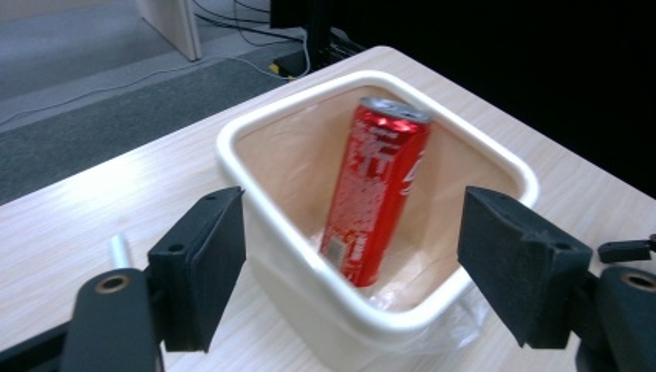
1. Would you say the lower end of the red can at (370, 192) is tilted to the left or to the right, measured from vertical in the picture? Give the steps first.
Ends: lower (343, 281); upper (397, 102)
Result: to the left
